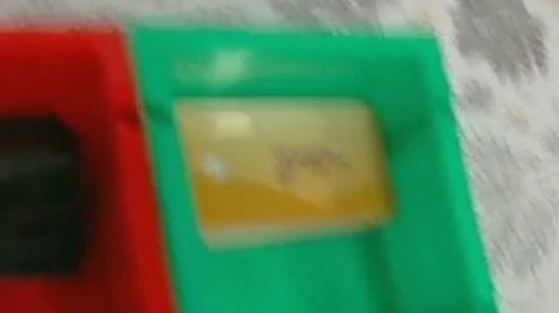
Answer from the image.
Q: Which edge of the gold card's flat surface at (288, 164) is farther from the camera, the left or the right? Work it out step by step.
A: Normal (right, down, forward): [0.23, -0.27, -0.94]
Result: the right edge
